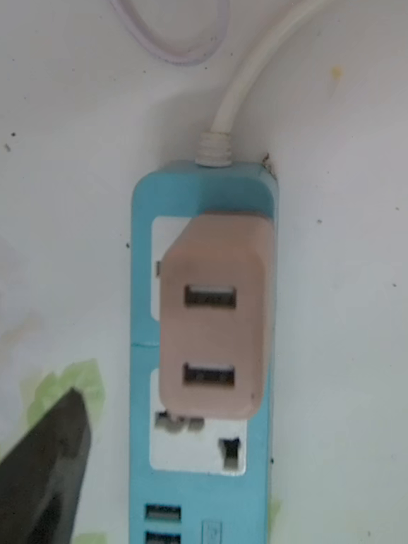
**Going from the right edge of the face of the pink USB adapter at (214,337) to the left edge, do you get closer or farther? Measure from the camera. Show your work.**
Normal (right, down, forward): x=-0.21, y=0.29, z=-0.93
Result: farther

